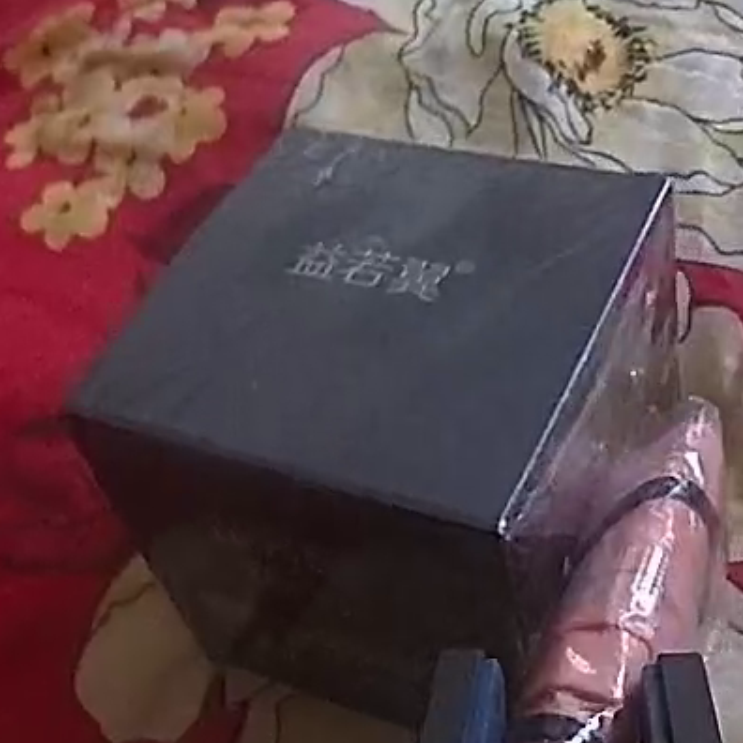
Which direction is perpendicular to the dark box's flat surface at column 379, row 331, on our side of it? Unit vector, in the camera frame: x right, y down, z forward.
x=-0.22, y=-0.67, z=-0.71
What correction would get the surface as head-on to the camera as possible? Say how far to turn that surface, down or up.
Turn it down by 45 degrees
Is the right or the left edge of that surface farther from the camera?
The left edge
